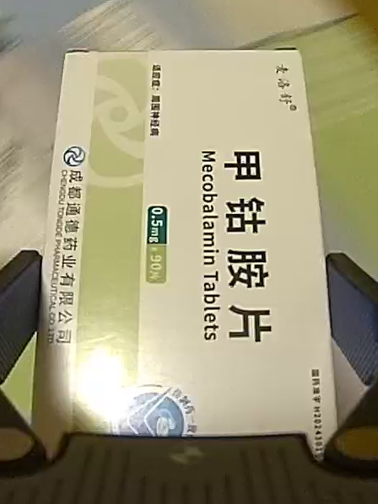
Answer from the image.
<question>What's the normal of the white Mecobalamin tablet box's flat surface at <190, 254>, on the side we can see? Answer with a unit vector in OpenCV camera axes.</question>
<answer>(0.01, -0.37, -0.93)</answer>
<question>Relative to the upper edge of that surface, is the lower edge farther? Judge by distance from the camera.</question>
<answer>No.</answer>
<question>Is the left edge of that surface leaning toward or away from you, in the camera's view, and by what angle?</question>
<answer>1 deg toward me.</answer>
